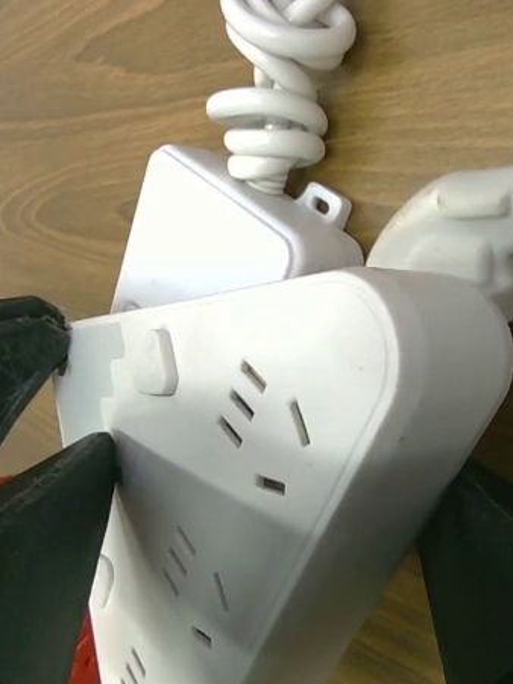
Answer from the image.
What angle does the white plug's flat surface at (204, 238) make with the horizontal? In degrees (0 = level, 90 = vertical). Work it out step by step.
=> Normal (right, down, forward): [-0.74, 0.01, -0.67]
Up: [-0.74, 0.04, -0.67]
Result: 2 degrees.
